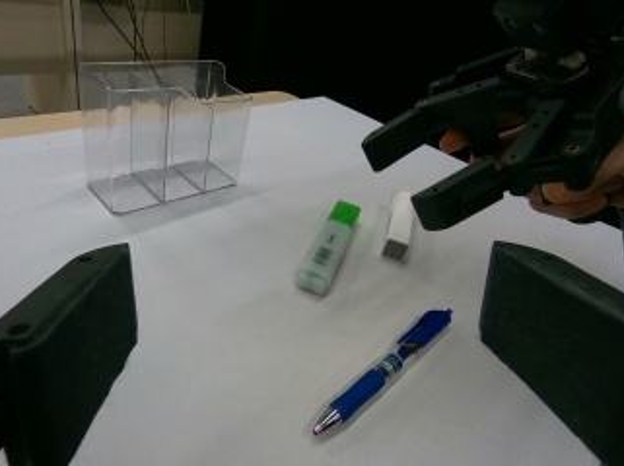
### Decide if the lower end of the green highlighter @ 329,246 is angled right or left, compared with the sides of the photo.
Left.

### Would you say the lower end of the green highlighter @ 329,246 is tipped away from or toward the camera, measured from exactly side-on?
Toward the camera.

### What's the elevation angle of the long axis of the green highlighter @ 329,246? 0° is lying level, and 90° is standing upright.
2 degrees.

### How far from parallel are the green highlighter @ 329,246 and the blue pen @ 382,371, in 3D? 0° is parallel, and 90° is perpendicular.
23 degrees.

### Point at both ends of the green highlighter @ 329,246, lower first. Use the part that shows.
306,289 and 351,203

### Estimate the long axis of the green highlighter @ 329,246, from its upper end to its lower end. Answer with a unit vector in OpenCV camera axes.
x=-0.30, y=0.50, z=-0.81

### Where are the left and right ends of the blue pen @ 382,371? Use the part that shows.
316,435 and 447,308

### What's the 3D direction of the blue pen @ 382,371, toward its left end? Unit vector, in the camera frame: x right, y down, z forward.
x=-0.64, y=0.30, z=-0.71

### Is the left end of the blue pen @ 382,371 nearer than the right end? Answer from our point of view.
Yep.

